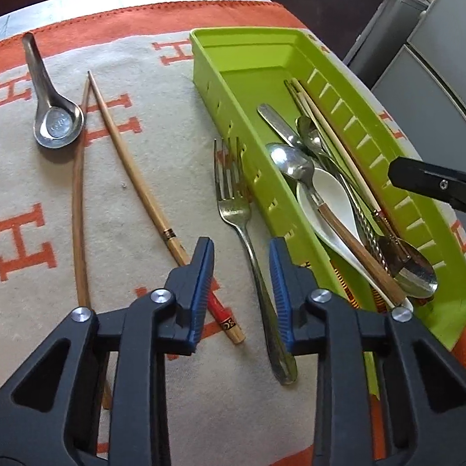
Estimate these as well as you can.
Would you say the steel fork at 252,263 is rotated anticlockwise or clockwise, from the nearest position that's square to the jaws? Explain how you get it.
Ends: upper 218,138; lower 288,384
Axis, lower to upper (right, down, forward): (-0.24, -0.94, 0.26)
Fingers: (0.02, -0.48, 0.88)
Result: Anticlockwise
